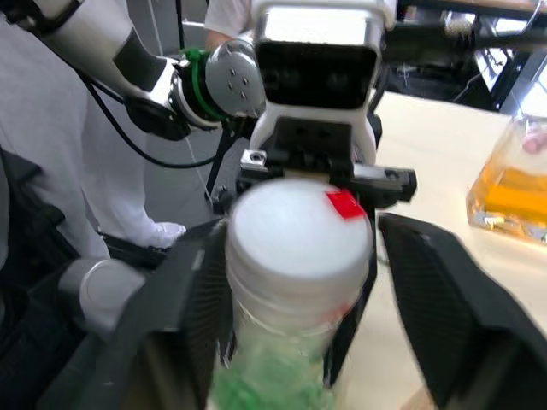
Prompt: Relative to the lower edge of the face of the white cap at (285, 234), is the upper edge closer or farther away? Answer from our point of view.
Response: farther away

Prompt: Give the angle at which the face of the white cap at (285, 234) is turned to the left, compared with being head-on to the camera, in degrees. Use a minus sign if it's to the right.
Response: -7

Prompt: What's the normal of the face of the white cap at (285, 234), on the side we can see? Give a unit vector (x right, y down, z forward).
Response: x=0.06, y=-0.73, z=-0.68

